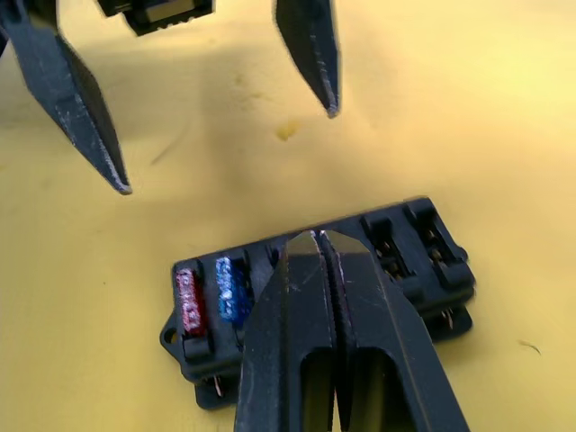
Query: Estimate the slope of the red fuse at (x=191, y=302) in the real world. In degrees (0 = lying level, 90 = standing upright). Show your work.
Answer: Ends: upper (x=185, y=268); lower (x=197, y=337)
Axis, lower to upper (right, down, forward): (-0.31, -0.77, 0.55)
Up: (-0.02, -0.55, -0.83)
Result: 1 degree
